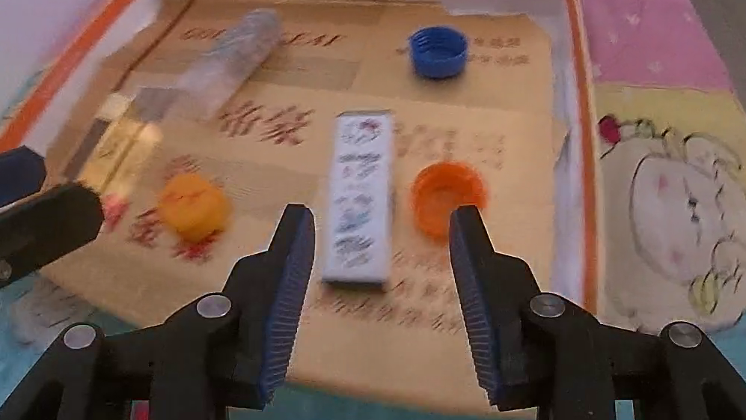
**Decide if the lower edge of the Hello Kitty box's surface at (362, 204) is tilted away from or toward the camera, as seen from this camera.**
Toward

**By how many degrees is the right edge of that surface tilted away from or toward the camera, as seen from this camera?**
Toward by 10 degrees

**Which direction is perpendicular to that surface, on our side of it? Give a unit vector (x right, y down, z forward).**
(-0.14, -0.46, -0.88)

